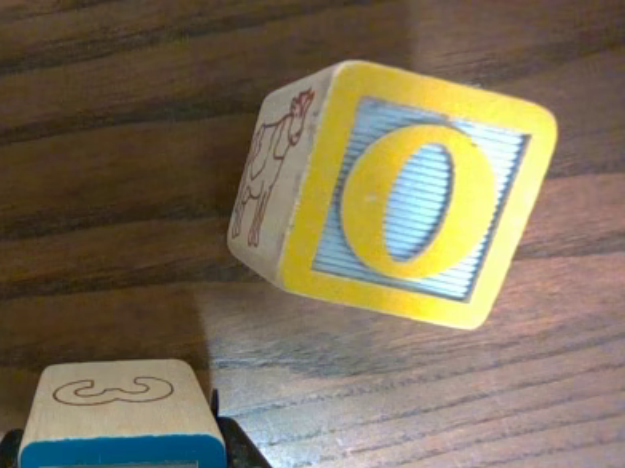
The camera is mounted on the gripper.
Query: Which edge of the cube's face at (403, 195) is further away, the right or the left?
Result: The right edge.
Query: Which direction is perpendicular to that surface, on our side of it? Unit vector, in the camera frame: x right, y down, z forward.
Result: [0.35, 0.12, -0.93]
